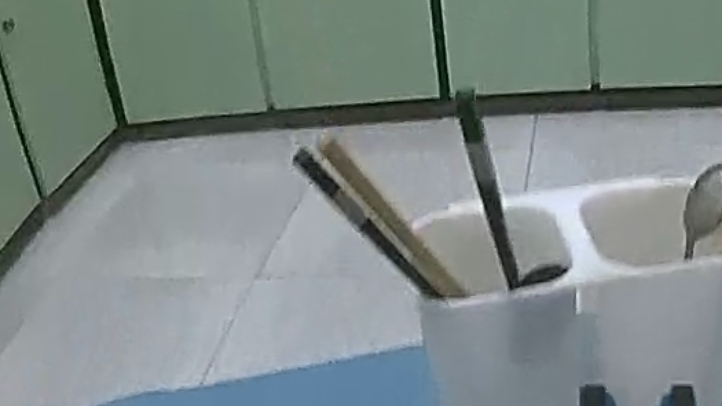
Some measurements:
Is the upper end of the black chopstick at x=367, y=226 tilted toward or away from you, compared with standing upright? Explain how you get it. Ends: upper x=296, y=150; lower x=439, y=301
Axis, lower to upper (right, down, forward): (-0.50, -0.53, -0.69)
Up: (-0.17, -0.87, -0.46)
Result: Toward me
